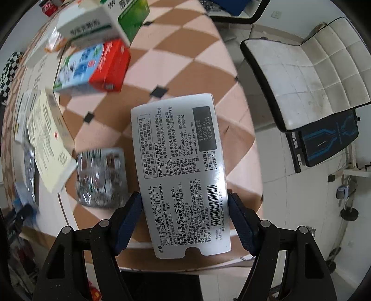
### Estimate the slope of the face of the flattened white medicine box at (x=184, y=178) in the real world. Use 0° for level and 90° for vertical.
3°

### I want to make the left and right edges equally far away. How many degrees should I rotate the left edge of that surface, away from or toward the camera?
0°

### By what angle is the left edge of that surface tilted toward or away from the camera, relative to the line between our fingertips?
0°

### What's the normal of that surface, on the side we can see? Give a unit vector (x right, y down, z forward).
[0.00, -0.04, -1.00]

